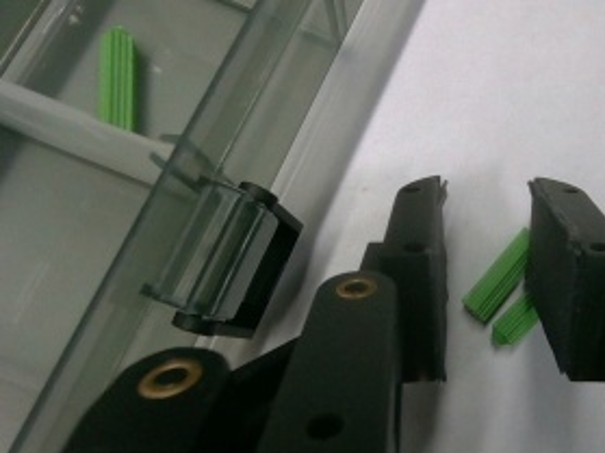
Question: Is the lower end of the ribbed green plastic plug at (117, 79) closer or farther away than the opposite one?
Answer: Closer

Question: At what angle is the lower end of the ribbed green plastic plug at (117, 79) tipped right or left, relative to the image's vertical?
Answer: 2° left

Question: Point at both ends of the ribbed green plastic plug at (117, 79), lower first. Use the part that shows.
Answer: (115, 128) and (118, 27)

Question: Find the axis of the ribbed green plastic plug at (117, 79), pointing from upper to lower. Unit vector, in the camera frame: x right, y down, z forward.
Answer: [0.02, 0.98, -0.22]

